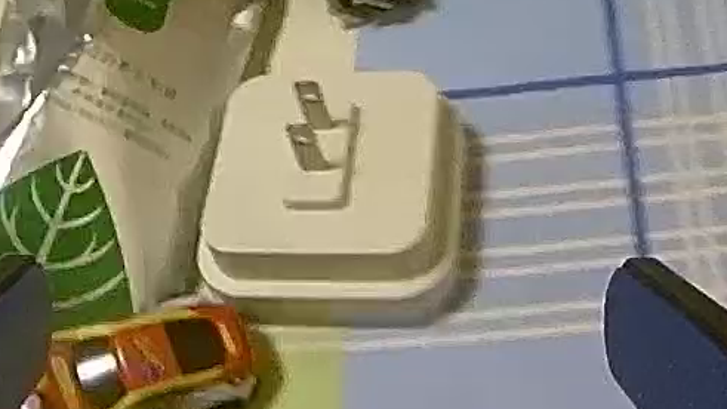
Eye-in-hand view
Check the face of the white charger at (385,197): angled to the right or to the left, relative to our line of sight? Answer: left
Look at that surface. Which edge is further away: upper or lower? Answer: upper
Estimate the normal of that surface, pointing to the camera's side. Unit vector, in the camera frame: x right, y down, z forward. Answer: [-0.17, -0.50, -0.85]
